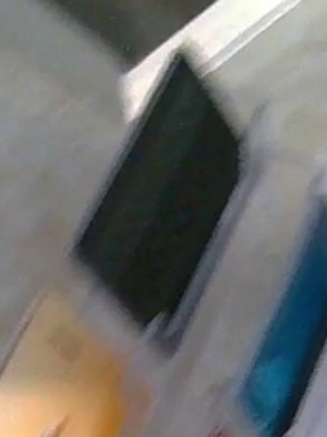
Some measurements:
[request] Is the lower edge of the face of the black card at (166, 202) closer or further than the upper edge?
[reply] closer
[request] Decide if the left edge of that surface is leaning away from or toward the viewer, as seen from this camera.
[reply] toward the viewer
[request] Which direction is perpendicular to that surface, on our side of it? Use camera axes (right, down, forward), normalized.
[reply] x=0.70, y=-0.13, z=-0.70
